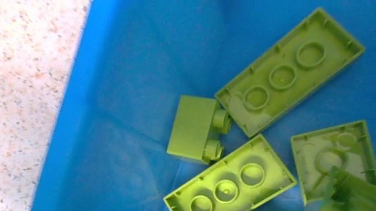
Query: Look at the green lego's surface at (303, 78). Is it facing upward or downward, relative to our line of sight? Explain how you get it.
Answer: Normal (right, down, forward): x=-0.19, y=-0.28, z=-0.94
Result: upward
